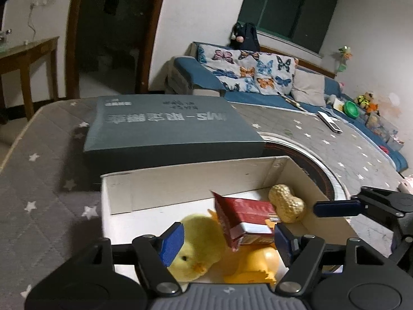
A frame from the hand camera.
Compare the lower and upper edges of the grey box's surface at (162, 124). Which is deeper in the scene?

upper

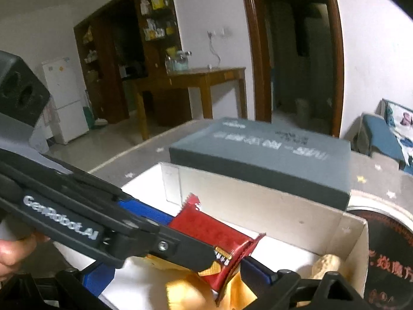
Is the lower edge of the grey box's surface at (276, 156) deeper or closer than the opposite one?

closer

